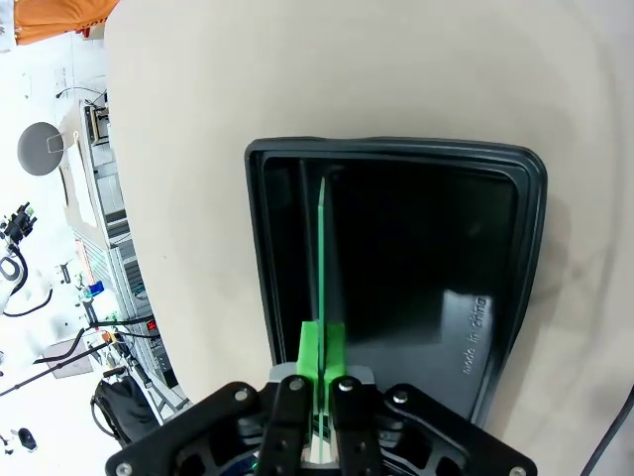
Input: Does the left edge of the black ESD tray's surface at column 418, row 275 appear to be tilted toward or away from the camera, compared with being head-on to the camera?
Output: Away from the camera.
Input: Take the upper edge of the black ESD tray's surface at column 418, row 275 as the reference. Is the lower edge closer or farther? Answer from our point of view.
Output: Farther.
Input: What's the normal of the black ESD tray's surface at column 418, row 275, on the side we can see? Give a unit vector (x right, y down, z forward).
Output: (-0.64, 0.31, -0.70)
